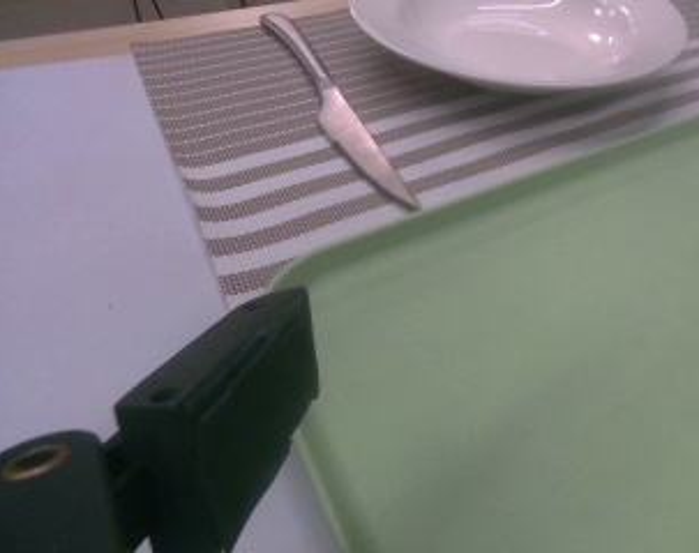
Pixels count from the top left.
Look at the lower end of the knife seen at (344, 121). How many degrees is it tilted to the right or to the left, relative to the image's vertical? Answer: 33 degrees right
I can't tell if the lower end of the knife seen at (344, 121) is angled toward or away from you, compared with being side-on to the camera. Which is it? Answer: Toward
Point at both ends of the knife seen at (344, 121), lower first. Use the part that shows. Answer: (405, 217) and (273, 9)
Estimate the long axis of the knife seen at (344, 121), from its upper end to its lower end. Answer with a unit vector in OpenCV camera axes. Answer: (0.32, 0.68, -0.65)
